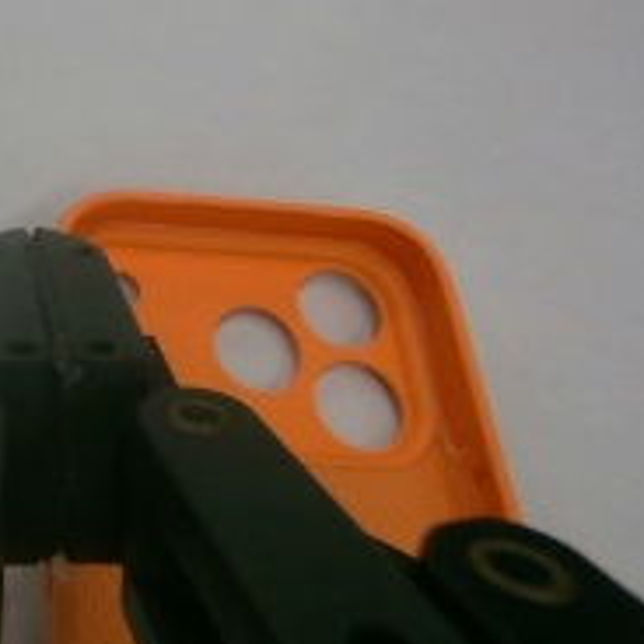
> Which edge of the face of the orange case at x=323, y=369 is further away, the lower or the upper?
upper
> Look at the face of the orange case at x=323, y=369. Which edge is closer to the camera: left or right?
left
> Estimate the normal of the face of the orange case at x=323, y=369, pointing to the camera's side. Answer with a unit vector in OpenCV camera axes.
x=0.46, y=-0.39, z=-0.80
